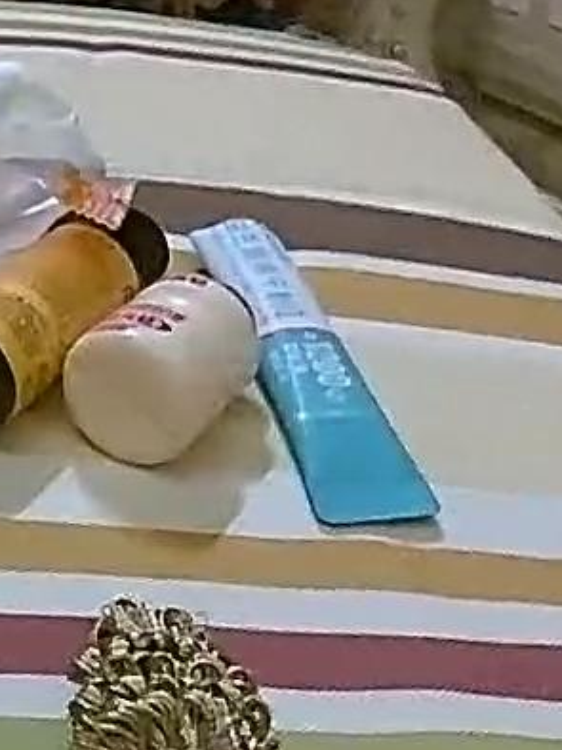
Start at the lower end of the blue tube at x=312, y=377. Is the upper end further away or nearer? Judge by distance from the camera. Further away.
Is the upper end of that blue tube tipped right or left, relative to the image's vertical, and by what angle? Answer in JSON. {"direction": "left", "degrees": 25}
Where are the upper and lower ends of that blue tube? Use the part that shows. x=230, y=211 and x=387, y=547
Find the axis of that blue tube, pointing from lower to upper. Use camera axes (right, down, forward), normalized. x=-0.27, y=-0.64, z=0.72
